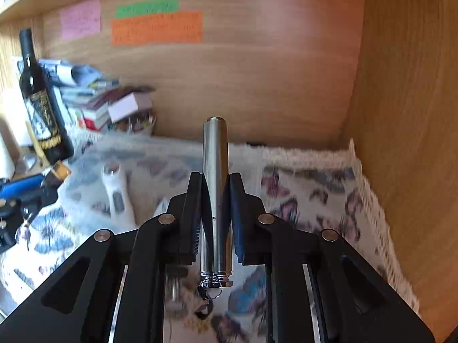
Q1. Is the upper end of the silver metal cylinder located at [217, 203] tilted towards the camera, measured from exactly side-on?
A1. Nope

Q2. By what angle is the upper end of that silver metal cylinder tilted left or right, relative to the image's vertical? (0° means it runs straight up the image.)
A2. 1 deg left

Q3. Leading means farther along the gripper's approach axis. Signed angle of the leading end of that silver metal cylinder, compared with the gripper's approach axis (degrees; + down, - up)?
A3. -44

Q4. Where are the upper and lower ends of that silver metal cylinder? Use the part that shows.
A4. [215, 117] and [219, 287]

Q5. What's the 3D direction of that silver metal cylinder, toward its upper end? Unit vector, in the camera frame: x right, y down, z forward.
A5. x=-0.05, y=-0.94, z=0.34

